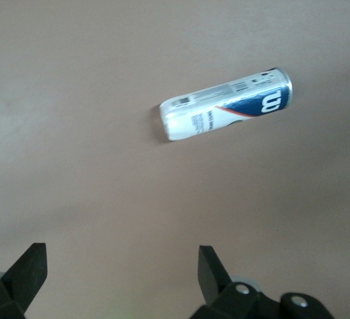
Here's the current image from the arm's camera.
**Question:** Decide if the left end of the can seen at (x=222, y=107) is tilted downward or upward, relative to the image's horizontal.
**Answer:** Down.

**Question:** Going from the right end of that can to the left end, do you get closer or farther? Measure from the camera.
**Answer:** Closer.

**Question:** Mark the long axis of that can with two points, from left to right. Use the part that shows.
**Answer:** (x=162, y=126) and (x=291, y=84)

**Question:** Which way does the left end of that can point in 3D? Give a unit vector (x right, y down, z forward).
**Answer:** [-0.95, 0.31, -0.09]

